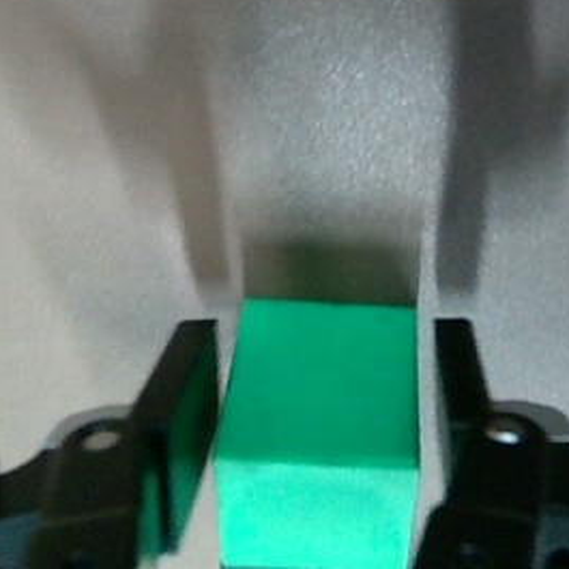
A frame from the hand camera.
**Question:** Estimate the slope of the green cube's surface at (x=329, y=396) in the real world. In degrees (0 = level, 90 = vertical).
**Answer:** 89 deg

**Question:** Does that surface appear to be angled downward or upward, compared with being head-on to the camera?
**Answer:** upward

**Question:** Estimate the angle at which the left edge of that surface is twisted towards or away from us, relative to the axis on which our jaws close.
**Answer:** 4 deg towards us

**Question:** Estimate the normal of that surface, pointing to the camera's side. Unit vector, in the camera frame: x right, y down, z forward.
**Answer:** [-0.01, -0.70, -0.71]

